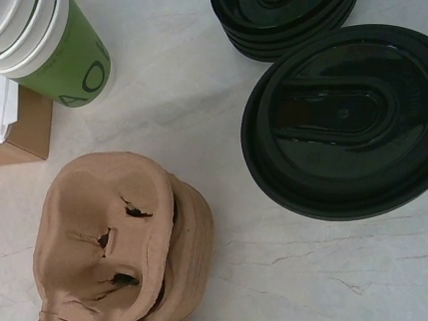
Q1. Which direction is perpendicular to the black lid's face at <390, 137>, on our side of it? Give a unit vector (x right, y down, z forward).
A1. (-0.20, -0.28, -0.94)

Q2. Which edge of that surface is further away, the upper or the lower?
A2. The upper edge

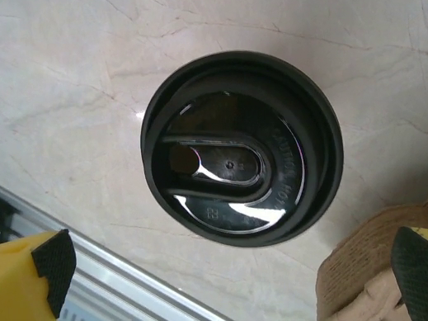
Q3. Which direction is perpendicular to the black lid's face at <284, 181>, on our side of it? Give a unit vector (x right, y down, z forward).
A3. (-0.31, 0.34, -0.89)

